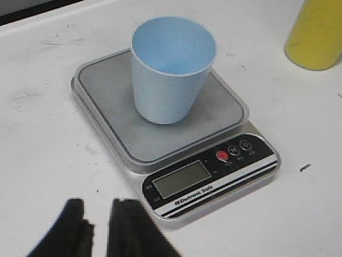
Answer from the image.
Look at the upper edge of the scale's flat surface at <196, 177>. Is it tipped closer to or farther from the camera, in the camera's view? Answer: farther from the camera
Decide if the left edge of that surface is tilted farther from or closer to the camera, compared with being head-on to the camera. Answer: closer to the camera
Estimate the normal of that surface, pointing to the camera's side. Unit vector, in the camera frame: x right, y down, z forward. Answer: x=0.21, y=-0.54, z=-0.82
